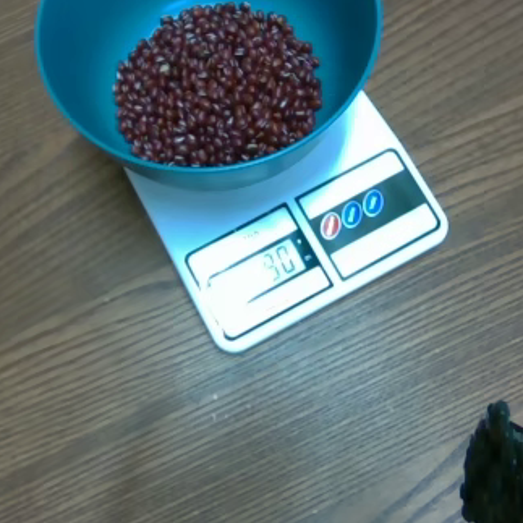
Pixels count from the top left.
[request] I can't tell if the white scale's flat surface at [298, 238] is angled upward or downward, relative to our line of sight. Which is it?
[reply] Up
